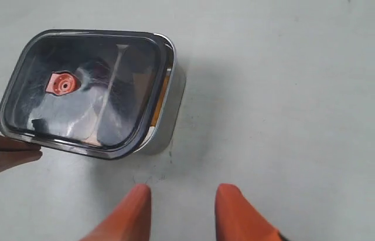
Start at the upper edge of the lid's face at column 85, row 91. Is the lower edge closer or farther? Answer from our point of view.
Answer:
Closer.
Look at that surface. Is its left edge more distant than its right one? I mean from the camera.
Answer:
Yes.
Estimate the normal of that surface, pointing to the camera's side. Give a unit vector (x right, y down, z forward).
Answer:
x=-0.31, y=-0.32, z=-0.89
